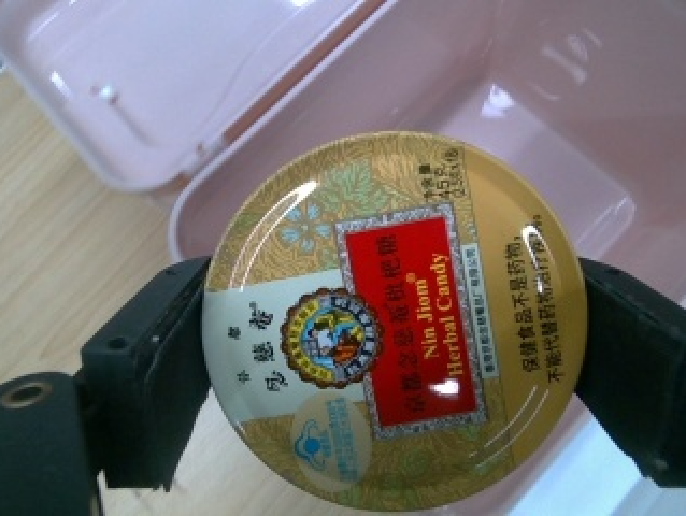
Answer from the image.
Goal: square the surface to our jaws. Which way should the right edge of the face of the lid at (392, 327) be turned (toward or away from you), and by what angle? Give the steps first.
Normal (right, down, forward): (-0.01, 0.01, -1.00)
Line between the fingertips: (1.00, 0.00, 0.01)
Result: turn it 1 deg away from me

